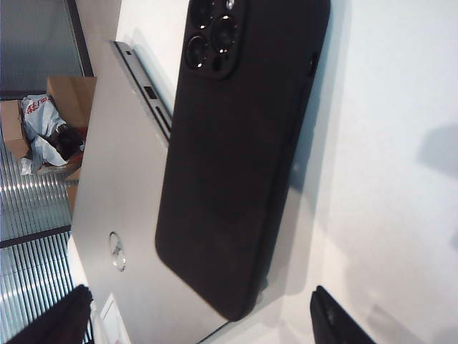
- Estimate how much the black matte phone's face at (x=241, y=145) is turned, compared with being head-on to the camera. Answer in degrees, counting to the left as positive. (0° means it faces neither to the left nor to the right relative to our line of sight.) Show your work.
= Normal (right, down, forward): [-0.67, 0.09, -0.73]
Result: 40
